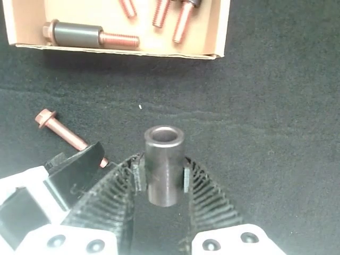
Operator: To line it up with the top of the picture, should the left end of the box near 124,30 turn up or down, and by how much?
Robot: Turn it down by 3°.
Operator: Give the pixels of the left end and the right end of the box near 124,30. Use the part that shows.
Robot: 5,24 and 226,34
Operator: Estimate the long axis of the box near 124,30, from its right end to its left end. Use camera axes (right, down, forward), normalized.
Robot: [-1.00, -0.01, -0.10]
